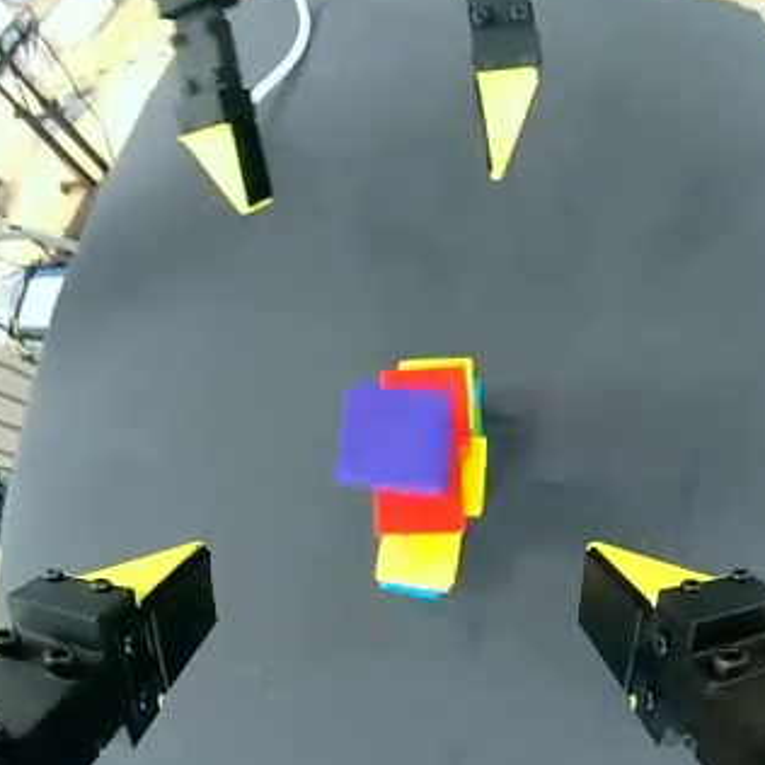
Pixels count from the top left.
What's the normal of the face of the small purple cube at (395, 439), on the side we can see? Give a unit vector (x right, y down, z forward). x=0.03, y=-0.27, z=-0.96
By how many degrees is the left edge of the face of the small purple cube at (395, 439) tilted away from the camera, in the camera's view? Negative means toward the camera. -3
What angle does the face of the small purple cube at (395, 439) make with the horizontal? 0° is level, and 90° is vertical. 13°
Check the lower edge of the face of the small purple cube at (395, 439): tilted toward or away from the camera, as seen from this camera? toward the camera
